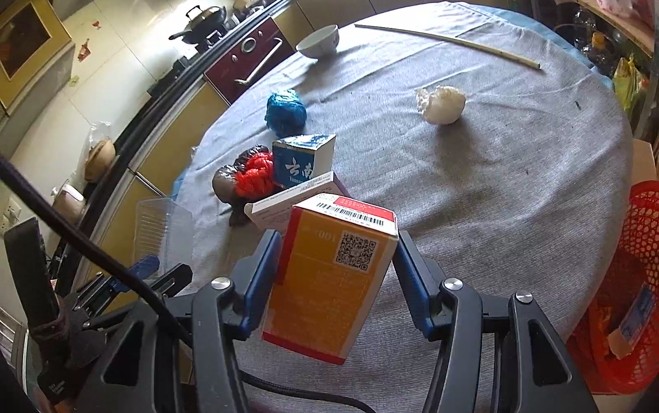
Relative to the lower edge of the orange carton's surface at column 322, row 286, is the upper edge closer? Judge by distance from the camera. yep
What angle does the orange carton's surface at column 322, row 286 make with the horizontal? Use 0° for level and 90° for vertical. 43 degrees
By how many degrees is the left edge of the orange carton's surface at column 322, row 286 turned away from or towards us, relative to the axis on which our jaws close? away by 9 degrees
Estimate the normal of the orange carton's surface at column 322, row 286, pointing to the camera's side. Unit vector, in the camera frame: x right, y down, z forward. (-0.17, 0.11, -0.98)
